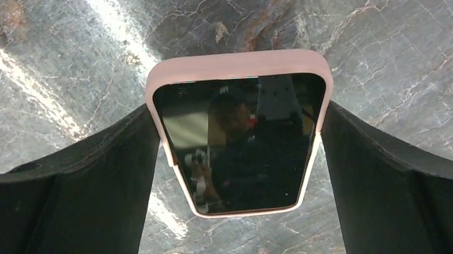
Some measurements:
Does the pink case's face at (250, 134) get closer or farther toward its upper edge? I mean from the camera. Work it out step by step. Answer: Normal (right, down, forward): x=0.02, y=0.81, z=-0.59
Result: Closer
